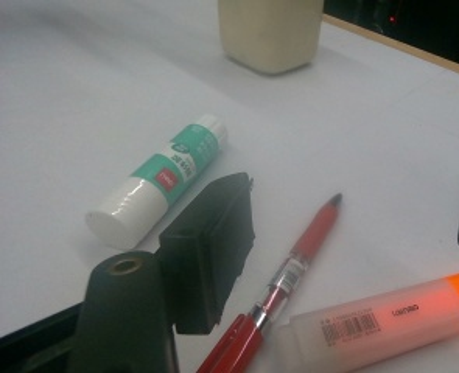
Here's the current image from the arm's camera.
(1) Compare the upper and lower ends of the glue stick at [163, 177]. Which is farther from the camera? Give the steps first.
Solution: Ends: upper [218, 119]; lower [103, 241]
Axis, lower to upper (right, down, forward): x=0.42, y=-0.63, z=0.65
Result: Upper.
